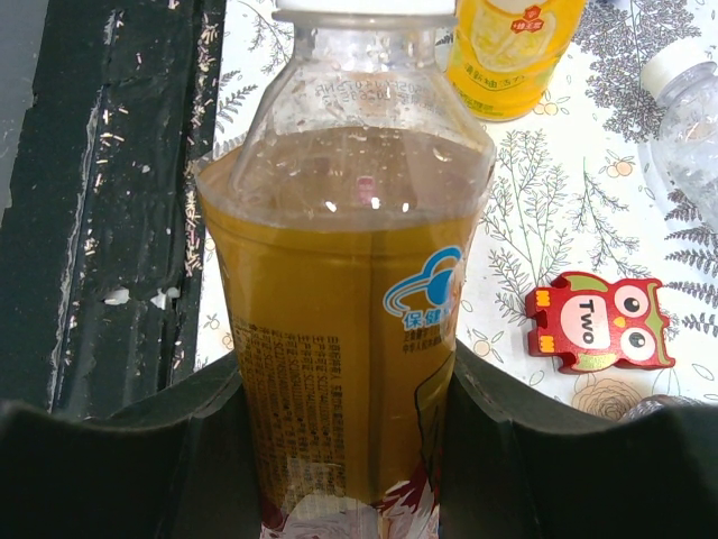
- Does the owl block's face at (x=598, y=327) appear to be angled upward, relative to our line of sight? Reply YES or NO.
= YES
